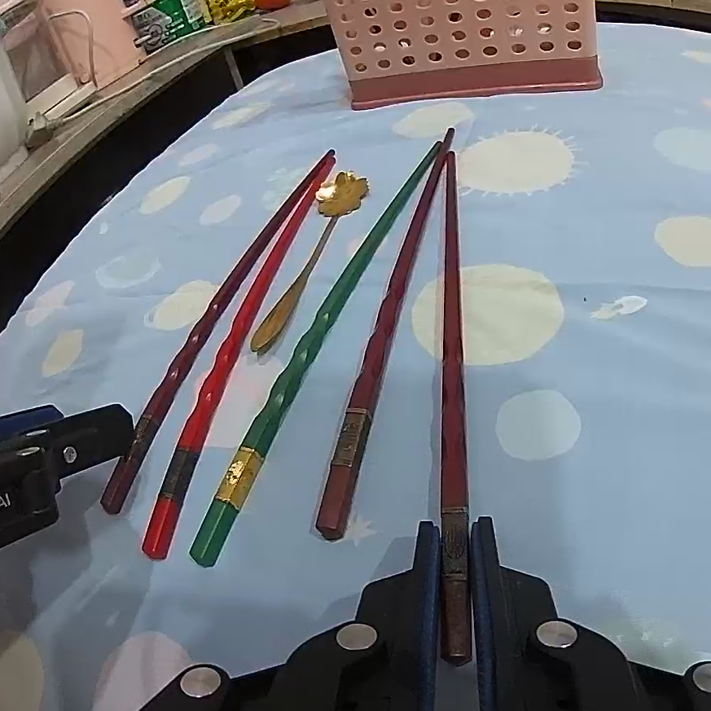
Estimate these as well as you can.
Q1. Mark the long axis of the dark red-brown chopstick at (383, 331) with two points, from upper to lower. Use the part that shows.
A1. (450, 127) and (328, 538)

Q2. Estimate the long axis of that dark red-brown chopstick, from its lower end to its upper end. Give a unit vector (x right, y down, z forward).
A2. (0.24, -0.76, 0.60)

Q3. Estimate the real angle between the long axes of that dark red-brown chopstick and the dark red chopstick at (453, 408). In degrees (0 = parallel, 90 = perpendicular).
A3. 8°

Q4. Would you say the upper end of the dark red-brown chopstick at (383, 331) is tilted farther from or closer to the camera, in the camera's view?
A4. Farther

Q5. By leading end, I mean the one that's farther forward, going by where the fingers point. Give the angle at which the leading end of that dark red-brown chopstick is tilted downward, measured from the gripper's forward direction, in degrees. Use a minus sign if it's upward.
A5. -42

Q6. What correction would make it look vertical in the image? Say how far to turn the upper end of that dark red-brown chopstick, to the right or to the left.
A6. Turn it left by 17°

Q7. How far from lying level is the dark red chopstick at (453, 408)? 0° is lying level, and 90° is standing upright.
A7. 1°

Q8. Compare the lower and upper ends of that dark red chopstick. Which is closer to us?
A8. Lower

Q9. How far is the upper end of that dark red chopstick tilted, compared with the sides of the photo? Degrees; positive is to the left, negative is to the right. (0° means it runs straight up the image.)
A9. 1

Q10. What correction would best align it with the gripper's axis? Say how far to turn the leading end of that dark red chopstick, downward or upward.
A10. Turn it down by 40°

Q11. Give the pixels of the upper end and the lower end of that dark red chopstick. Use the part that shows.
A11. (450, 152) and (457, 664)

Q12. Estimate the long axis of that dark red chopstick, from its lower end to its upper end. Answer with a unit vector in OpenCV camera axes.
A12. (0.11, -0.74, 0.66)

